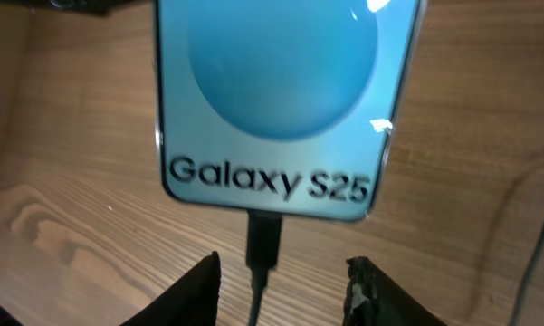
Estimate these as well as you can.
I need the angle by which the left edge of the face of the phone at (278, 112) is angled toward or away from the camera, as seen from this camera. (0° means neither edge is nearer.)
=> 4 degrees away.
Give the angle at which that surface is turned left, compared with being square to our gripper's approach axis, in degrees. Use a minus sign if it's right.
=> 2
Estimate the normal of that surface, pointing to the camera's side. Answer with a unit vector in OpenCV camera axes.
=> [-0.09, 0.27, -0.96]
